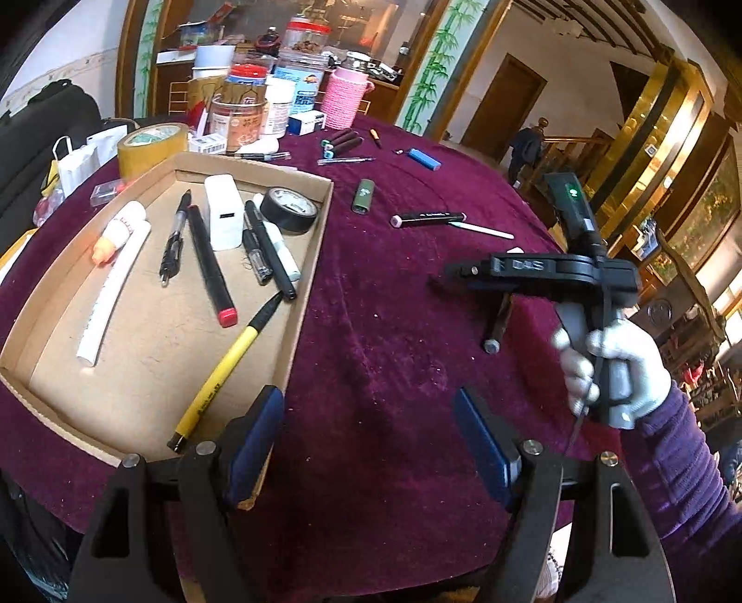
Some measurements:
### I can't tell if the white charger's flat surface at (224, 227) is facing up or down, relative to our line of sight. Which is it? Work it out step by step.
Normal (right, down, forward): x=0.57, y=0.69, z=-0.45
Result: Down

